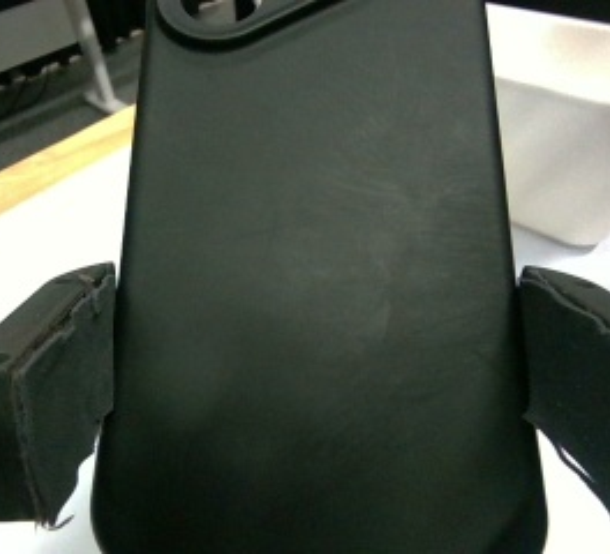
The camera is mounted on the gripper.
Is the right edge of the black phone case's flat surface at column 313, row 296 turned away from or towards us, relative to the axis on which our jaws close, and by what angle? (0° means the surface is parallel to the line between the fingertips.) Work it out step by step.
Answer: Normal (right, down, forward): x=0.10, y=-0.23, z=-0.97
Line between the fingertips: x=1.00, y=0.01, z=0.07
Result: Away from us by 1 deg
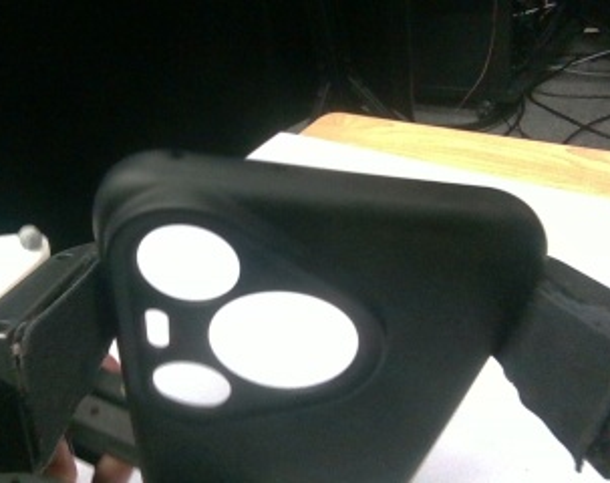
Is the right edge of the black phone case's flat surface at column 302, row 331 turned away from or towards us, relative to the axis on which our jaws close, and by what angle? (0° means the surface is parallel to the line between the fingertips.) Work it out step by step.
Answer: Normal (right, down, forward): x=0.09, y=0.43, z=-0.90
Line between the fingertips: x=0.99, y=0.01, z=0.13
Result: Towards us by 2 deg
